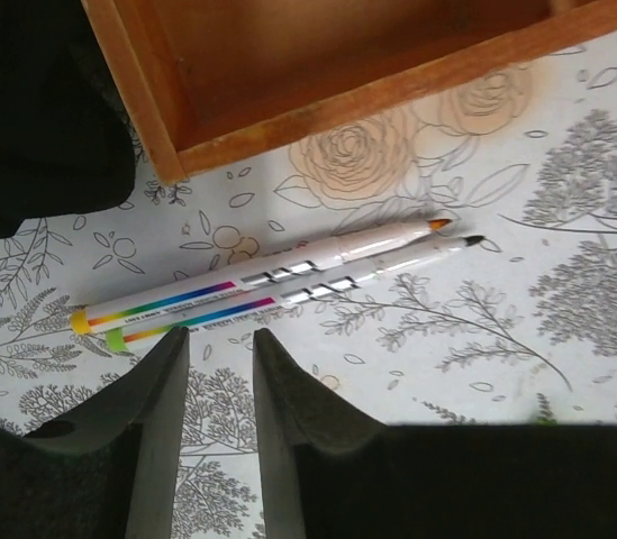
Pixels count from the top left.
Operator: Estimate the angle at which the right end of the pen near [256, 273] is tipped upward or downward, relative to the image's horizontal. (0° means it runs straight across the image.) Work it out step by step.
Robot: Ends: right [449, 219]; left [71, 325]
Result: 16 degrees up
